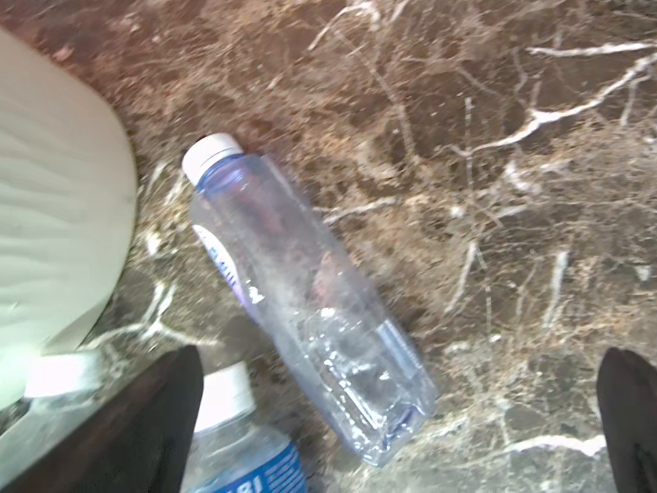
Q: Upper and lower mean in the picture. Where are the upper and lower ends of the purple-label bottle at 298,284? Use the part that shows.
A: 197,140 and 409,442
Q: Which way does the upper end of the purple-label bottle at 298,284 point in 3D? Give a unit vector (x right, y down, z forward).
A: x=-0.62, y=-0.76, z=0.17
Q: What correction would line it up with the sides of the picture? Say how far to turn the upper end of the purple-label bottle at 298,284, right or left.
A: turn it 35° right
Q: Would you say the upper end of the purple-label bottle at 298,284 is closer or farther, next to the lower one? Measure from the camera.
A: farther
